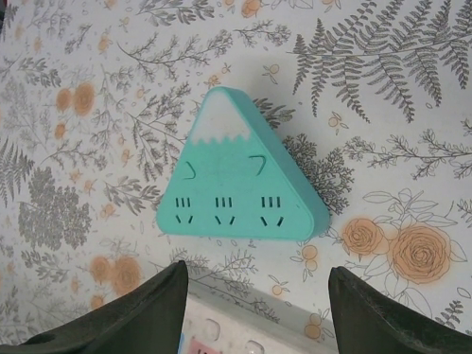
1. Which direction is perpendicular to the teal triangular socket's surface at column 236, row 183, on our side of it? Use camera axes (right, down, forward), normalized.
(-0.56, 0.05, -0.83)
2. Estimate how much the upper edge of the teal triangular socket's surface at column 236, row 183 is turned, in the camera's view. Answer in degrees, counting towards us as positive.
4
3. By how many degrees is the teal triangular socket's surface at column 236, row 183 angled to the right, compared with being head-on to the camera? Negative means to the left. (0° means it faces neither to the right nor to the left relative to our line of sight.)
-34
